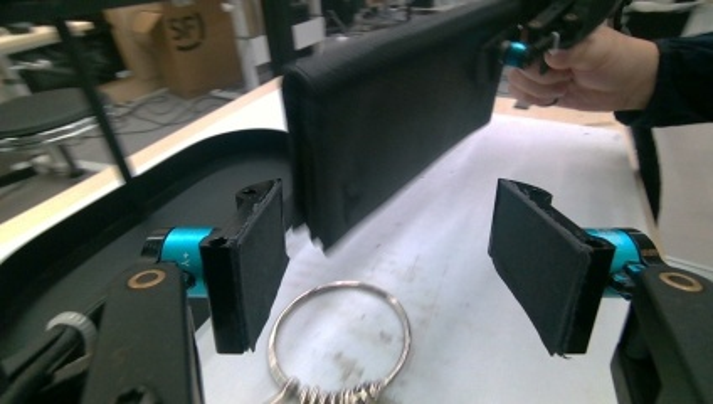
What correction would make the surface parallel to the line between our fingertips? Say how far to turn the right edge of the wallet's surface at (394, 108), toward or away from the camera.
turn it toward the camera by 46 degrees
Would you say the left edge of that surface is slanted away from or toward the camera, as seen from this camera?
toward
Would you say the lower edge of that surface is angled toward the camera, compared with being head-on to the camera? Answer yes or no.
no
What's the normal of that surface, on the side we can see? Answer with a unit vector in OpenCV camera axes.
x=0.72, y=0.39, z=-0.58
